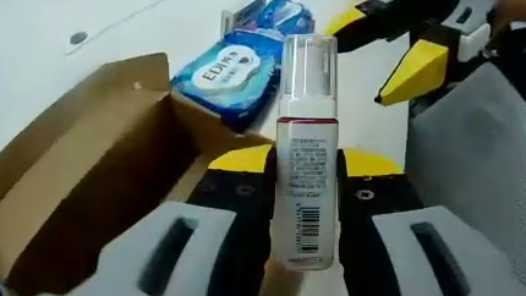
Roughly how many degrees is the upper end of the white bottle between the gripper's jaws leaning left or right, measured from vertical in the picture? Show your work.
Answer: Ends: upper (308, 34); lower (302, 270)
Result: right by 2°
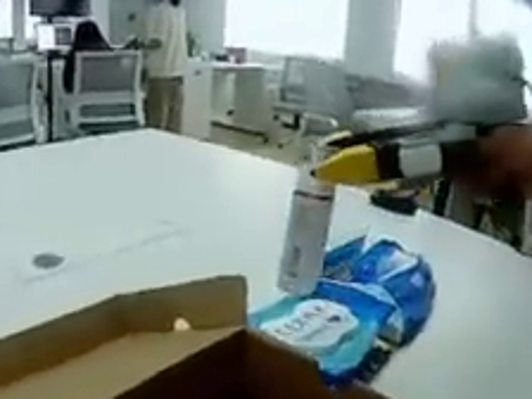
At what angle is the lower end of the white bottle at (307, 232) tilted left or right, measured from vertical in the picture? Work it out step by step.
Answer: Ends: lower (296, 295); upper (317, 168)
Result: left by 9°
